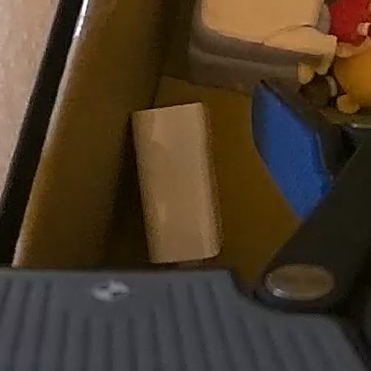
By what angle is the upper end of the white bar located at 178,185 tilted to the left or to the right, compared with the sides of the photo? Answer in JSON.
{"direction": "left", "degrees": 4}
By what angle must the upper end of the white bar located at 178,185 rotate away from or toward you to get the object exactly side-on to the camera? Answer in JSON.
{"turn": "away", "degrees": 5}
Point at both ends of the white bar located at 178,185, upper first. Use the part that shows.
171,105 and 184,265
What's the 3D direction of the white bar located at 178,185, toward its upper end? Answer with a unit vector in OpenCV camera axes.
x=-0.08, y=-0.99, z=-0.09
